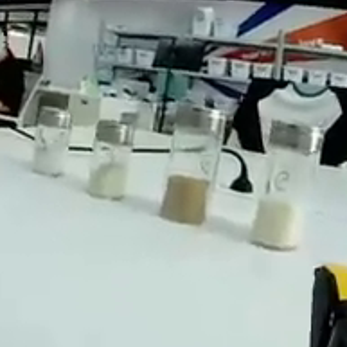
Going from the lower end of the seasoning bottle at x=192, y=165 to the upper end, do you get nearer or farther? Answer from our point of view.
nearer

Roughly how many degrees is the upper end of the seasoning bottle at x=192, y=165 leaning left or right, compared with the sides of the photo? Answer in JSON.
{"direction": "right", "degrees": 12}

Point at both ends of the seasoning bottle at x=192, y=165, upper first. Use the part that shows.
x=203, y=107 and x=179, y=222

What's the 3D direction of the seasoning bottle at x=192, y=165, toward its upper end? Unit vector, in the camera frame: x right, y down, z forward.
x=0.19, y=-0.97, z=-0.17

